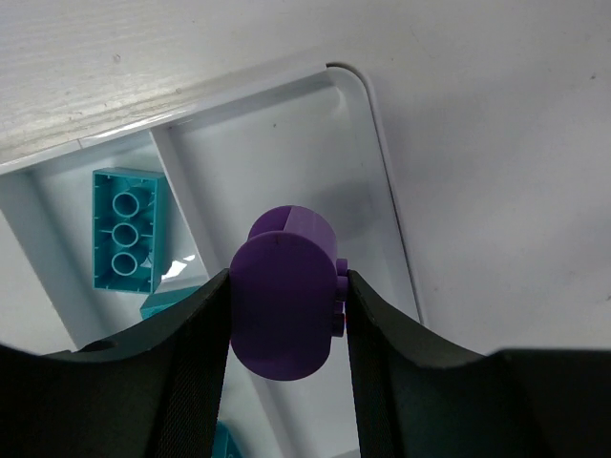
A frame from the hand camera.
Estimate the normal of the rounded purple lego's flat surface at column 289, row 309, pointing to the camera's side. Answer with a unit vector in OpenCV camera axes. (-0.06, 0.31, -0.95)
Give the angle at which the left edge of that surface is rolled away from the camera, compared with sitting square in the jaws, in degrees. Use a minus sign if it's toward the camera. 3
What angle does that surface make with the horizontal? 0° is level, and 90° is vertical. 11°.
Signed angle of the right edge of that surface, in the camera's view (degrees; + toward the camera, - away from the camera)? 7
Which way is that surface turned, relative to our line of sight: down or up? Down.
